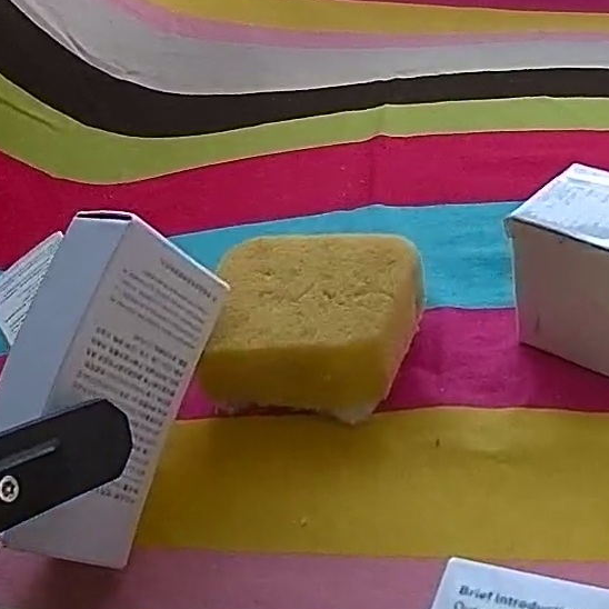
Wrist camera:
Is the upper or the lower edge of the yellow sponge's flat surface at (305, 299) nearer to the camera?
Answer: lower
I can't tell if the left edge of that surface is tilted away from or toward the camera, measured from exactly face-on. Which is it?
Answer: away
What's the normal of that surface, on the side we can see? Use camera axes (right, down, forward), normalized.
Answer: x=-0.30, y=-0.71, z=-0.64
